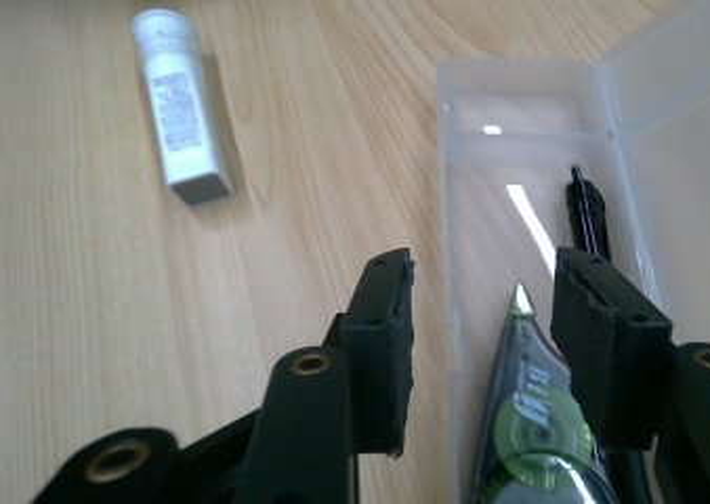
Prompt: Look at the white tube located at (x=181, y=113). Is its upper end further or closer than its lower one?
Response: Further.

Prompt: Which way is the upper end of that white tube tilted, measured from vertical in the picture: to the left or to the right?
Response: Left.

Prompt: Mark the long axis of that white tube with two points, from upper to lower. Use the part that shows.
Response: (x=158, y=9) and (x=201, y=204)

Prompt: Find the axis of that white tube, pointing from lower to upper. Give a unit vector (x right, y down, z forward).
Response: [-0.29, -0.87, 0.39]

